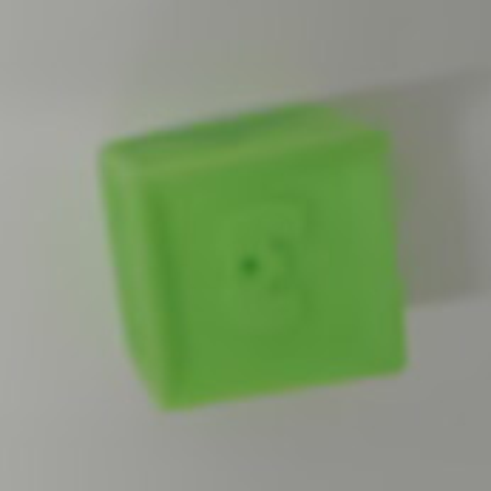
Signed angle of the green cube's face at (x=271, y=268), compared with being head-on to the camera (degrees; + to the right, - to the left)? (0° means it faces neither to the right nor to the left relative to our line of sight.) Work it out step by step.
Normal (right, down, forward): [0.21, 0.13, -0.97]
Result: 13

